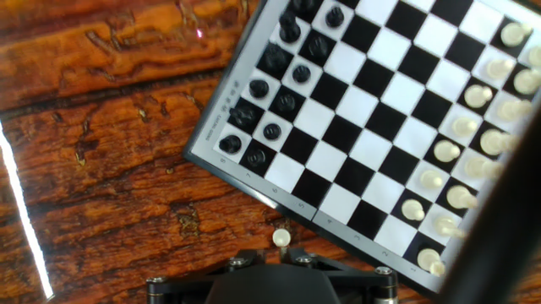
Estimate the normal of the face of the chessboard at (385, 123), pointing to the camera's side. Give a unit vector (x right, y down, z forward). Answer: (-0.12, 0.03, -0.99)
